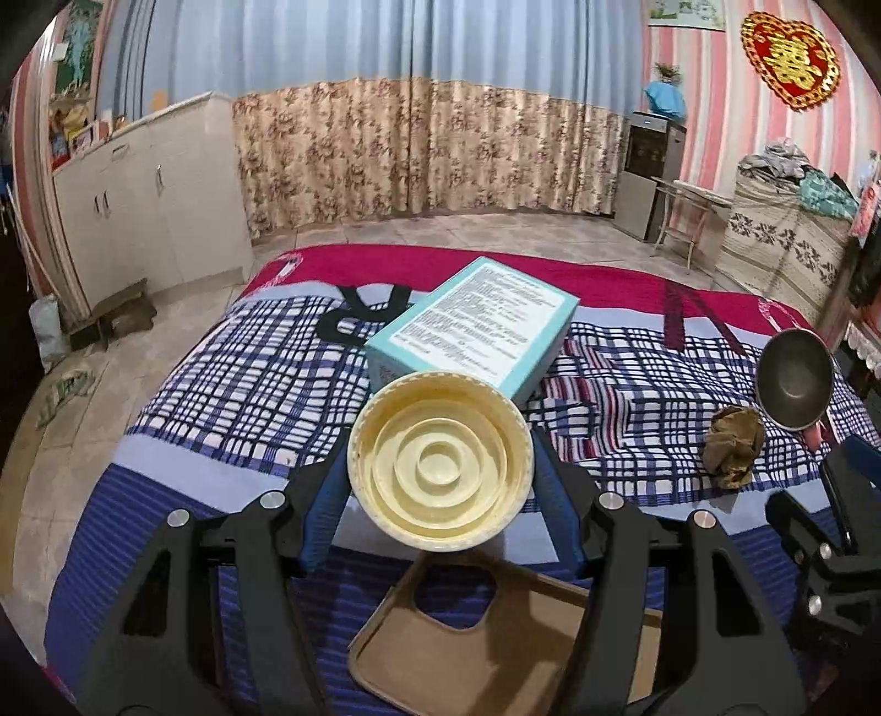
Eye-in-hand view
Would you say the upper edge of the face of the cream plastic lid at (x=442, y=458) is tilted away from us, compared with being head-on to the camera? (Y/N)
Y
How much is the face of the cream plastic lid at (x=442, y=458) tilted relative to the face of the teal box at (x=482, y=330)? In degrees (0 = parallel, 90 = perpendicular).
13°
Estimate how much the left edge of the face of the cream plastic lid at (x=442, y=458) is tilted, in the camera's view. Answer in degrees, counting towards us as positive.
-3
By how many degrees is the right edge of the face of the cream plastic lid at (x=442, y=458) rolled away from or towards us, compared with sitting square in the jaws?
5° towards us
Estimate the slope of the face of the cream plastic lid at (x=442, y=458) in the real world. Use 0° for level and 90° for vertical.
14°
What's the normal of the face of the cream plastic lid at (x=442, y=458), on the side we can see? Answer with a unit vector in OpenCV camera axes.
(-0.06, -0.54, -0.84)
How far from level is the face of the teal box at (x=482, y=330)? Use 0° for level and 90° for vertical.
2°
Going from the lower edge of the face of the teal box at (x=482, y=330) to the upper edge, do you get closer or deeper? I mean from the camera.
Deeper
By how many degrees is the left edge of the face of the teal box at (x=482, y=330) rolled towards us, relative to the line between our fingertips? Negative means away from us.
2
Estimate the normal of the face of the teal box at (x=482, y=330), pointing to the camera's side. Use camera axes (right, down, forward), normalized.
(0.06, -0.69, -0.72)
